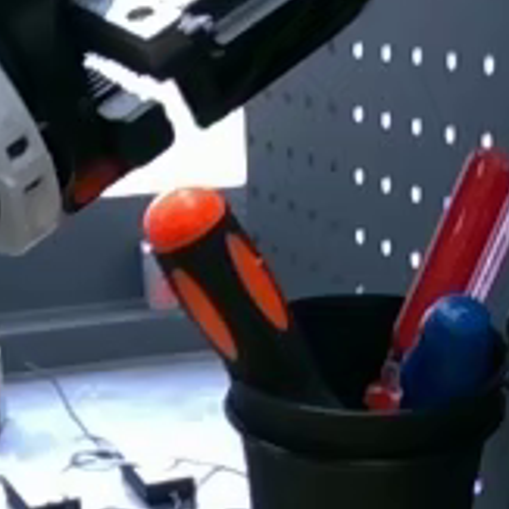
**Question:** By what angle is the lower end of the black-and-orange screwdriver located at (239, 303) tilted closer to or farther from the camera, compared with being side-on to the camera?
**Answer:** Farther by 28°.

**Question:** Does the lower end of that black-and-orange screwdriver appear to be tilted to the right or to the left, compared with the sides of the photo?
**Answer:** Right.

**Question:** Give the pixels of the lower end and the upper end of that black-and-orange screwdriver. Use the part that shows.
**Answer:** (309, 413) and (167, 191)

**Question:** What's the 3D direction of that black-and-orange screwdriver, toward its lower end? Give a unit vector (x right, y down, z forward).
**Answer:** (0.47, 0.76, 0.44)

